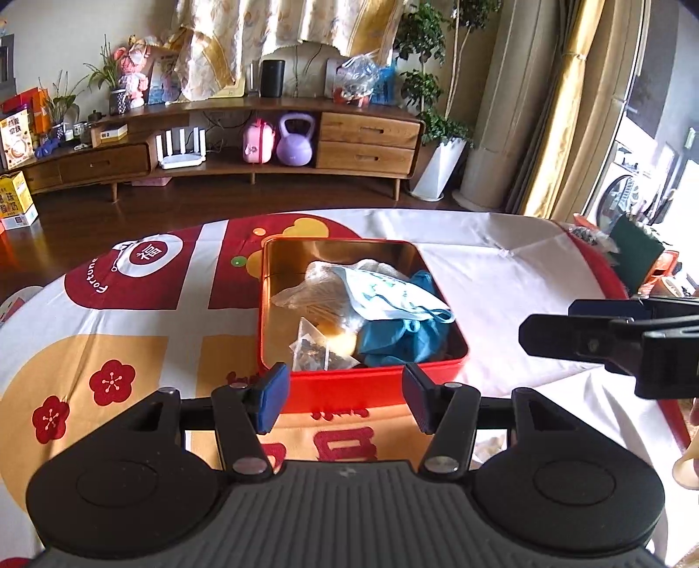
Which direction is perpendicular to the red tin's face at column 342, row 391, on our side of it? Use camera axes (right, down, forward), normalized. (0.17, 0.64, -0.75)
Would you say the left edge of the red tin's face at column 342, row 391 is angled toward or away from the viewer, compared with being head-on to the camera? Toward the viewer.
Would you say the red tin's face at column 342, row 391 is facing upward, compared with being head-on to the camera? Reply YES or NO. NO
